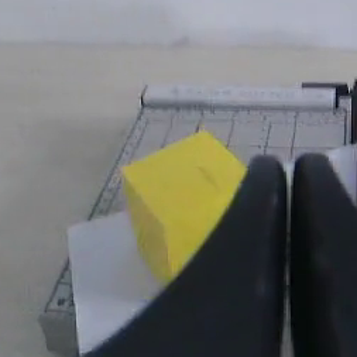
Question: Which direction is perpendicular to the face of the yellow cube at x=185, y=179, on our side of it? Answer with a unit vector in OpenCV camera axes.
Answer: x=-0.15, y=-0.74, z=-0.66

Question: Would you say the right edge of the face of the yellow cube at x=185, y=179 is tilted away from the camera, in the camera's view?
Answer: No

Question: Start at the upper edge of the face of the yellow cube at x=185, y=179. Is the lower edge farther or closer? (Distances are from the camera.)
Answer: Closer

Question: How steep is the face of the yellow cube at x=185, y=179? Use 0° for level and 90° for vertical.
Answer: 0°

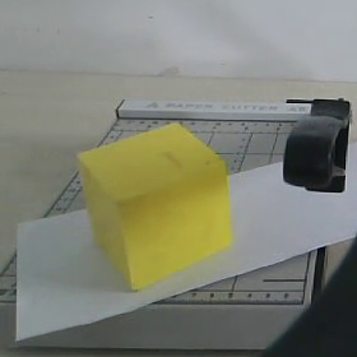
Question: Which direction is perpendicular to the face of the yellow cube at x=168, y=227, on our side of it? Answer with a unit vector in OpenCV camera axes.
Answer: x=0.42, y=0.45, z=-0.79

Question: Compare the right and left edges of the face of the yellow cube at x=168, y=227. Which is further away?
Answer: The right edge

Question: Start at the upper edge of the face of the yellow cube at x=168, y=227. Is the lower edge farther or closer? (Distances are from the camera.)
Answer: Farther

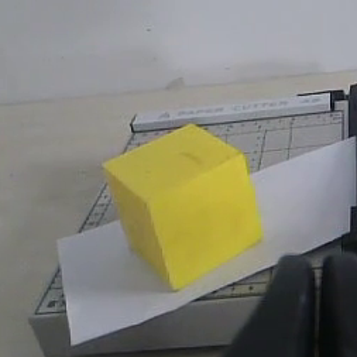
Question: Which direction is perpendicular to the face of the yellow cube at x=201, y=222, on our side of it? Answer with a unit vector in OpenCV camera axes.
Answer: x=0.46, y=0.33, z=-0.82

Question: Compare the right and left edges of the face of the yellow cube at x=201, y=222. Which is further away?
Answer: The right edge

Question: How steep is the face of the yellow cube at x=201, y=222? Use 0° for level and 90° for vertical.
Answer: 88°

